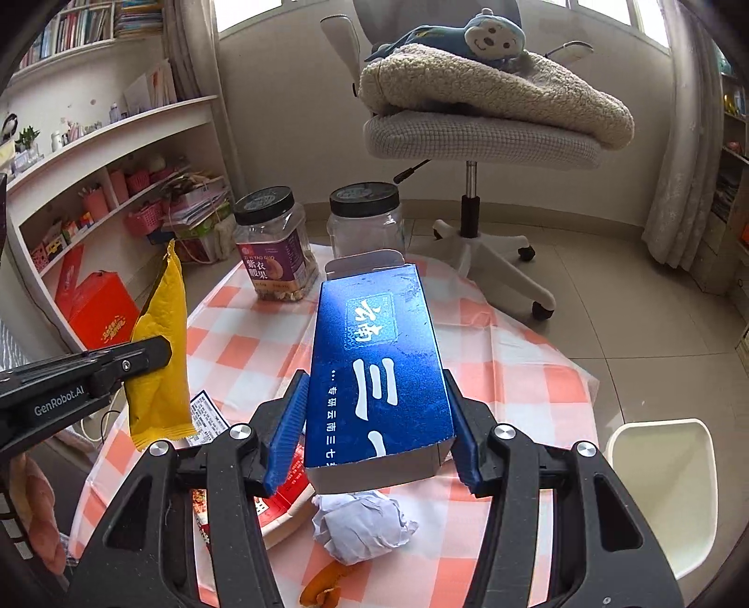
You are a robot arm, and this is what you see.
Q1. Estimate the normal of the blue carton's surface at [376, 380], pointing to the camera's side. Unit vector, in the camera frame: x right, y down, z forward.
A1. x=-0.18, y=-0.74, z=-0.65

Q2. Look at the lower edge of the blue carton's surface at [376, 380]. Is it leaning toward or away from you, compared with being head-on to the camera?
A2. toward me

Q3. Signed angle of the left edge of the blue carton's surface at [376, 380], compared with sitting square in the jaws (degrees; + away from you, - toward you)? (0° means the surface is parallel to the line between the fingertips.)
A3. 10

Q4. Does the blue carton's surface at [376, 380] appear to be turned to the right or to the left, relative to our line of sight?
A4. to the left

